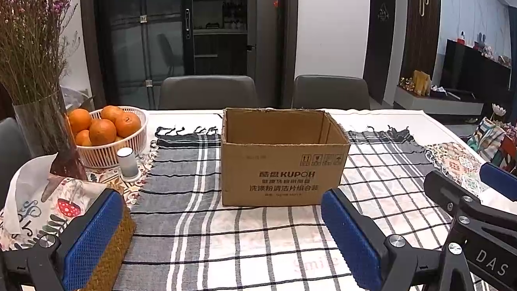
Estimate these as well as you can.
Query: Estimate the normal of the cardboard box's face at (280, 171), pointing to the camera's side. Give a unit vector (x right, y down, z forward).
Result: x=0.06, y=0.55, z=-0.83
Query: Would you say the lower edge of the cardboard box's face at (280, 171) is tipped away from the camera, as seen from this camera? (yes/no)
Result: Yes.
